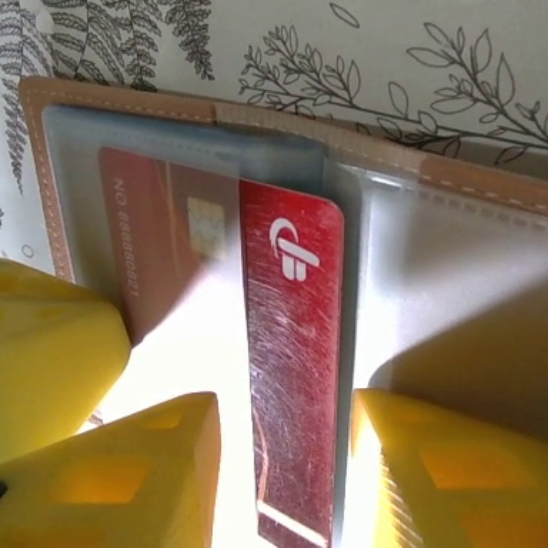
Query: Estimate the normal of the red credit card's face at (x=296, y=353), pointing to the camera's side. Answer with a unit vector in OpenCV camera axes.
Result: [-0.56, 0.43, -0.71]
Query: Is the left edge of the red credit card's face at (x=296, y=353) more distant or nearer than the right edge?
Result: more distant
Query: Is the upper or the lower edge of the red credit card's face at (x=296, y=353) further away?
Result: lower
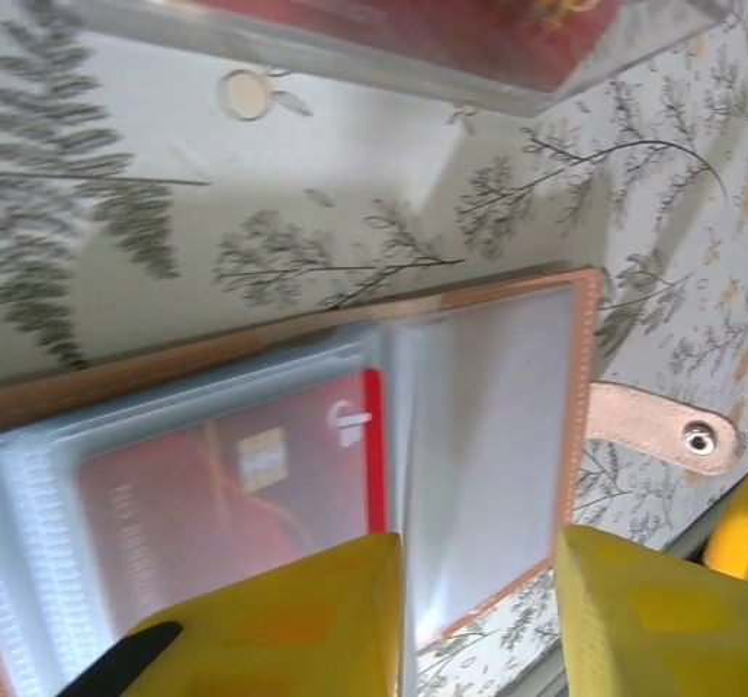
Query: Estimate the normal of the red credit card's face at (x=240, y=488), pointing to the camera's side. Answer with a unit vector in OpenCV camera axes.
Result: [0.60, 0.26, -0.76]
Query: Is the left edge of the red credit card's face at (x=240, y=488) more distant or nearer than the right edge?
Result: nearer
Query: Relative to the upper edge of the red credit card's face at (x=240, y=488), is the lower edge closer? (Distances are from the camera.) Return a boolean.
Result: false
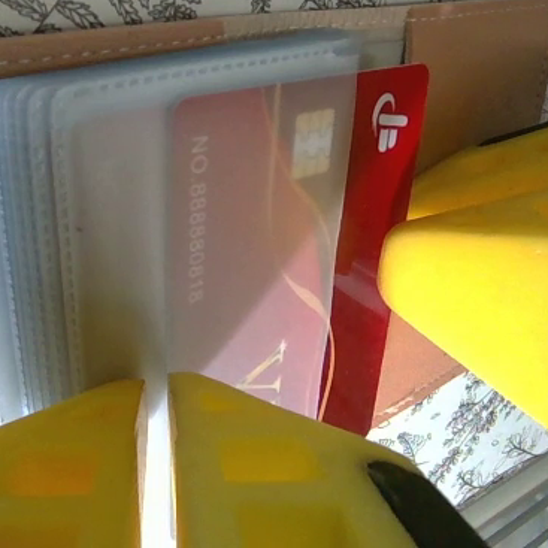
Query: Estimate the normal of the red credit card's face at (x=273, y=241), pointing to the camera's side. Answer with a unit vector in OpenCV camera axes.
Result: [0.65, 0.42, -0.63]
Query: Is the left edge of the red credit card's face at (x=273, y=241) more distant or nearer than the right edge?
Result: nearer
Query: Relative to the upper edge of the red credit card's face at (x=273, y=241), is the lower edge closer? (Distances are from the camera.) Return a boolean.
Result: false
